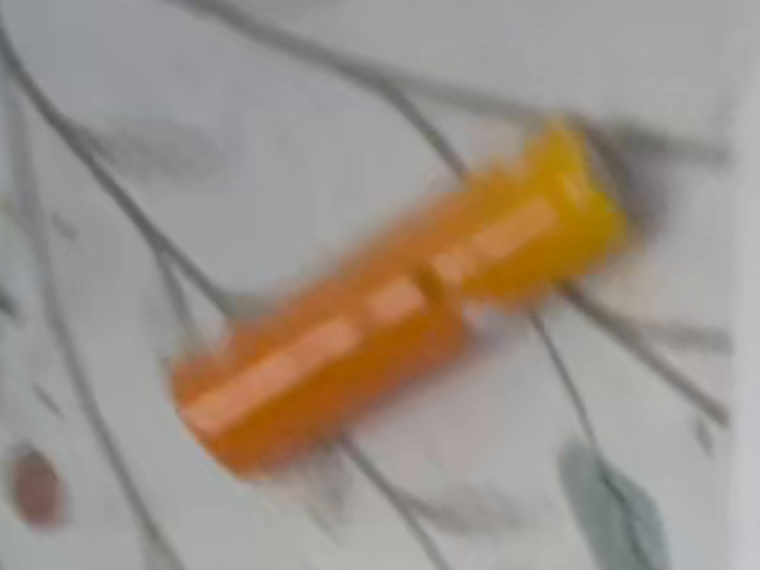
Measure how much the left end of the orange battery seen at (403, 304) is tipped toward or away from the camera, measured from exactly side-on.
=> Away by 16°
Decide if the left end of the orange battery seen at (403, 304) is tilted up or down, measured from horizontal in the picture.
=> Down
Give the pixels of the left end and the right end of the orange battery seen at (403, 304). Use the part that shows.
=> (201, 444) and (600, 167)
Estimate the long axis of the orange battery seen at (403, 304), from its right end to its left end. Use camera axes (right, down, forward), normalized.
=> x=-0.79, y=0.55, z=0.28
